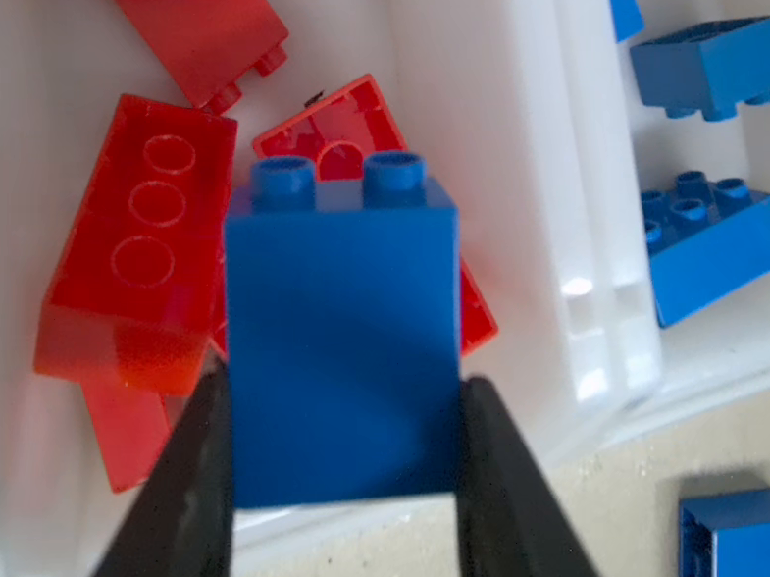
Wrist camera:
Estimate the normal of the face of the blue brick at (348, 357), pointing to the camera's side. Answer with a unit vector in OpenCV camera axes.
(0.07, 0.37, -0.92)
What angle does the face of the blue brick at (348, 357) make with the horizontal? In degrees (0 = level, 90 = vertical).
12 deg
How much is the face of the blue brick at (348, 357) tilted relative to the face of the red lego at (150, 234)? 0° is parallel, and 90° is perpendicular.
62 deg
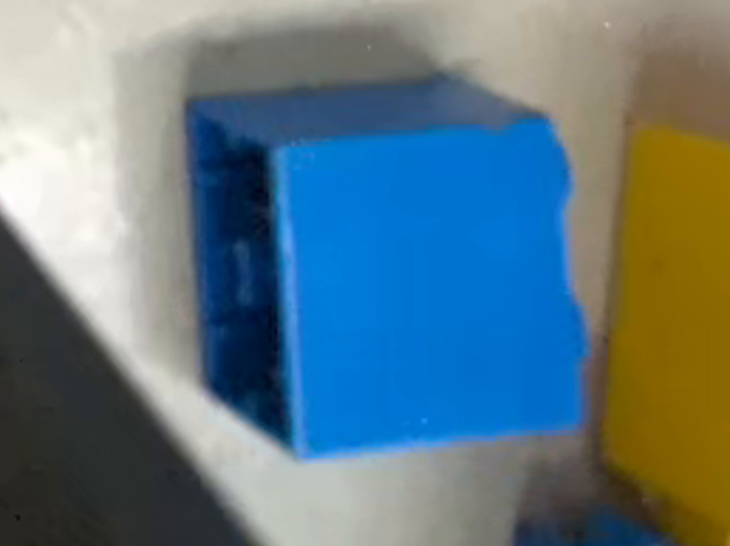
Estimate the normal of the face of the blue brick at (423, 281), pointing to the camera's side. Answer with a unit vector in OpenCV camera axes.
(0.57, 0.28, -0.78)
